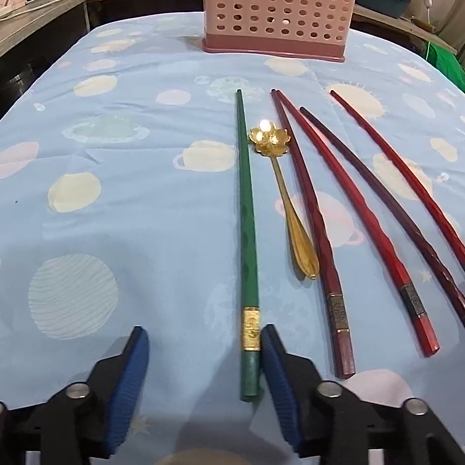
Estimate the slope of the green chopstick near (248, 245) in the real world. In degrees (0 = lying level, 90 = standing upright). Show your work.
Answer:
Ends: lower (249, 401); upper (238, 89)
Axis, upper to lower (right, down, forward): [0.00, 0.79, -0.61]
Up: [0.07, -0.59, -0.80]
Result: 1°
